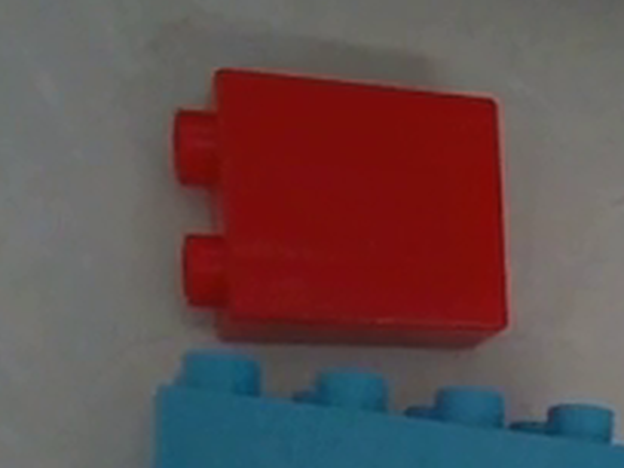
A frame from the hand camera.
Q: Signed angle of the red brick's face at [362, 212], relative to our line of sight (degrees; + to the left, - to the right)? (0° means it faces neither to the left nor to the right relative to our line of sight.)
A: -13
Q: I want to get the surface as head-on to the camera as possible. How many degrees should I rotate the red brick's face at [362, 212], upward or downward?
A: Turn it 17° down.
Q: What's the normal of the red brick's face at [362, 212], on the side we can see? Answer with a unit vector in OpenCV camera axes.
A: [0.18, -0.26, -0.95]
